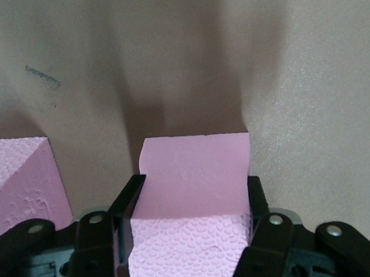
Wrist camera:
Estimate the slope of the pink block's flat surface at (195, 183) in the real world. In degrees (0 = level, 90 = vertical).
86 degrees
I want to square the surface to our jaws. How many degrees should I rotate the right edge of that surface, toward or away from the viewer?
turn it 5 degrees away from the viewer
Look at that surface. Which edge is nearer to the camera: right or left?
right
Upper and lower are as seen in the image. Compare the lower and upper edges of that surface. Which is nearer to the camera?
lower
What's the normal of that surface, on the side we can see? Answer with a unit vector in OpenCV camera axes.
(-0.15, -0.81, -0.57)
